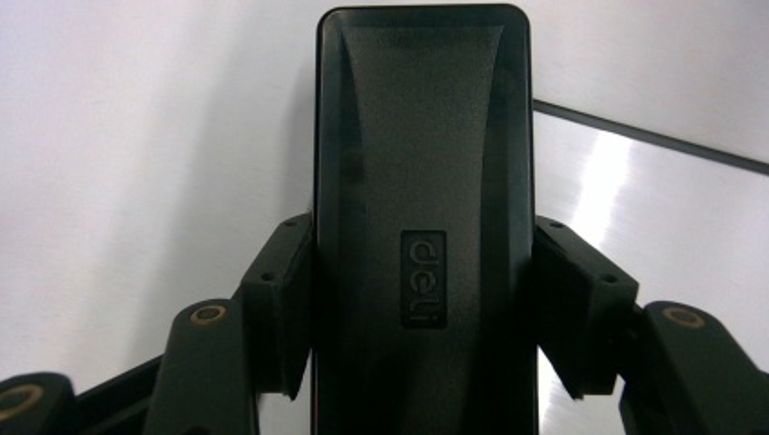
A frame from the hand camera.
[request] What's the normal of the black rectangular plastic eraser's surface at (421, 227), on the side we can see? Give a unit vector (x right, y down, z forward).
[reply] x=-0.03, y=-0.06, z=-1.00
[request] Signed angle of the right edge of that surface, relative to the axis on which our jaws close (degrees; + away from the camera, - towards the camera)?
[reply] -2
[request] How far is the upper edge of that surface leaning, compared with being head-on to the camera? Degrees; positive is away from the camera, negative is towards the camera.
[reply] 2
